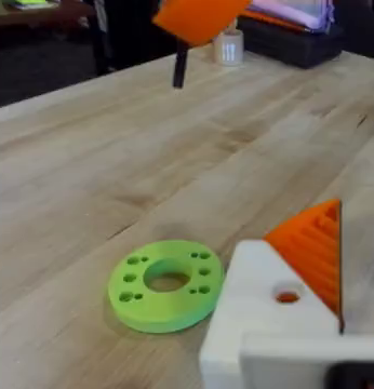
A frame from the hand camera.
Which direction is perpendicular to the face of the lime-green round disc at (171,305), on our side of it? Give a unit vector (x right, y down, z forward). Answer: [-0.10, -0.76, -0.64]
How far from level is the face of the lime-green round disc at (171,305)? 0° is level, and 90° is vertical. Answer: 3°
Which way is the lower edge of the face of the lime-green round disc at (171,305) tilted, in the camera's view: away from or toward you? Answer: toward
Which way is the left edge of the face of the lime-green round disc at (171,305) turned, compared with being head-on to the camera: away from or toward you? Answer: away
